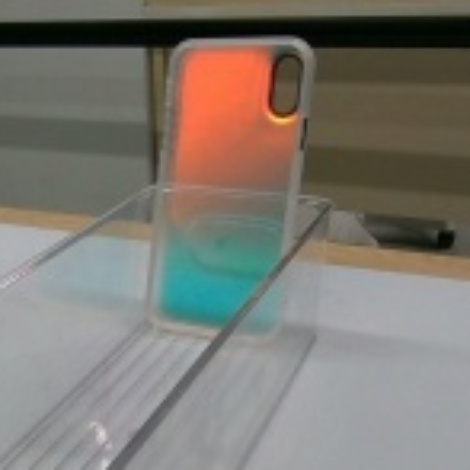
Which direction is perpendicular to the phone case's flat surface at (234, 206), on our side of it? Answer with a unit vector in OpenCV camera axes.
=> x=-0.27, y=-0.01, z=-0.96
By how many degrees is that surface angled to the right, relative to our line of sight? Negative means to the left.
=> -16
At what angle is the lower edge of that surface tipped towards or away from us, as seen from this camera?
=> Towards us by 3°.
